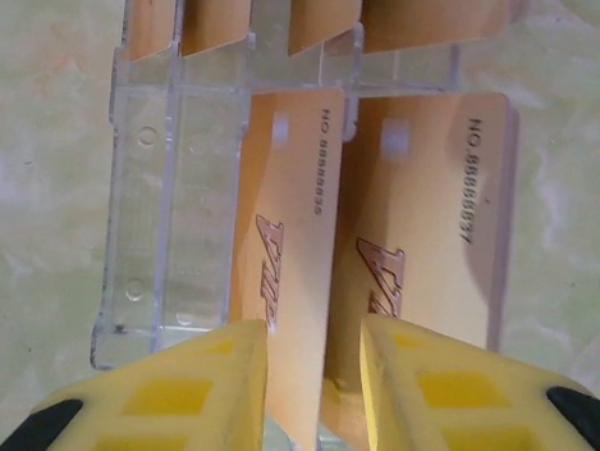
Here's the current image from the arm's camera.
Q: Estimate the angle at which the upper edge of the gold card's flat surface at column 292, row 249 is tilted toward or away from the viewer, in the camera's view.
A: Toward the viewer by 5°.
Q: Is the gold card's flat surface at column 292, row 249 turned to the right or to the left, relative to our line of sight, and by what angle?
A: To the left by 58°.
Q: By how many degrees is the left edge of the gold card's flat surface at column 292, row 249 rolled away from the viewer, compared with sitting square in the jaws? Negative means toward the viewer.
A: 56
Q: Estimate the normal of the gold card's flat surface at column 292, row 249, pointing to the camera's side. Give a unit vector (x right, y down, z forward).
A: (-0.84, 0.02, -0.54)
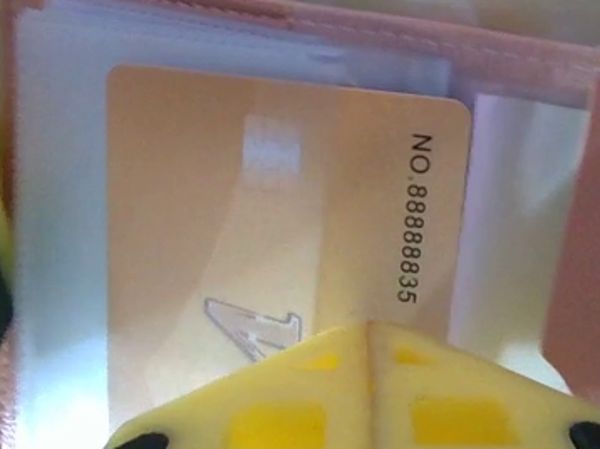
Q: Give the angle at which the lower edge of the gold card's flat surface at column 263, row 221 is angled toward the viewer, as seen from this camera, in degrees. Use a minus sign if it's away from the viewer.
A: -20
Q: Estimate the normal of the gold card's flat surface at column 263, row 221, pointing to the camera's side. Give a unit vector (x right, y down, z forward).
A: (-0.38, 0.32, -0.87)
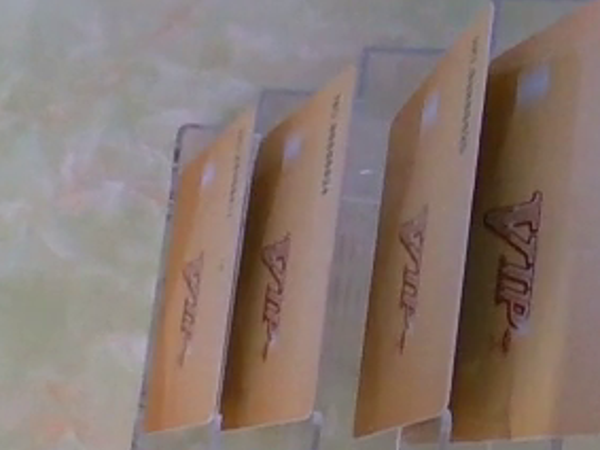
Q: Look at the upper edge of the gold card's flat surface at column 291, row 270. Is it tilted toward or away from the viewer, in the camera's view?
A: Away from the viewer.
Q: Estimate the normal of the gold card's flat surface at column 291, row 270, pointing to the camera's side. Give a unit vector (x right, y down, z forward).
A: (-0.84, -0.31, -0.44)
